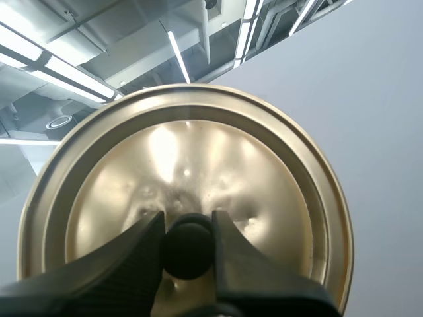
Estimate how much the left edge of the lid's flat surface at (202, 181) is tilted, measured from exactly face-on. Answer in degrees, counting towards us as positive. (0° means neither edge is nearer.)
1

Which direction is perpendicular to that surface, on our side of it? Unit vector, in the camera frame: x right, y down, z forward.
[0.05, -0.15, -0.99]

